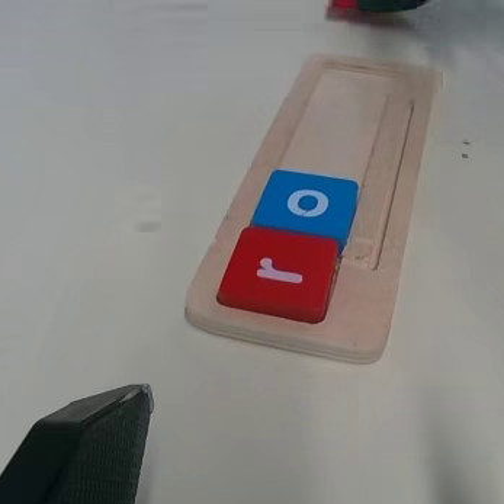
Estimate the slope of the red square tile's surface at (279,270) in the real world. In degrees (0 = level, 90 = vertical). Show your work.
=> Normal (right, down, forward): [-0.03, -0.73, -0.68]
Up: [-0.02, -0.73, -0.68]
Result: 1°
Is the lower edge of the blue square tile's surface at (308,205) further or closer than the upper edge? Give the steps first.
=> Normal (right, down, forward): [-0.02, -0.75, -0.66]
Result: Closer
